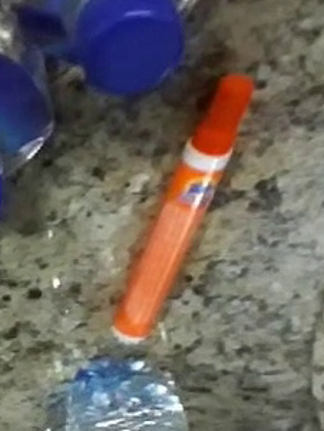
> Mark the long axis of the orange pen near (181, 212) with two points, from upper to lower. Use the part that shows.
(240, 75) and (126, 340)
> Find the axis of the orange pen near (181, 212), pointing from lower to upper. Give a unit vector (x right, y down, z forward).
x=0.27, y=-0.78, z=-0.57
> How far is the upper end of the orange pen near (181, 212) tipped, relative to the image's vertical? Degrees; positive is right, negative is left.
23
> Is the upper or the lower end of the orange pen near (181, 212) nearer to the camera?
the upper end
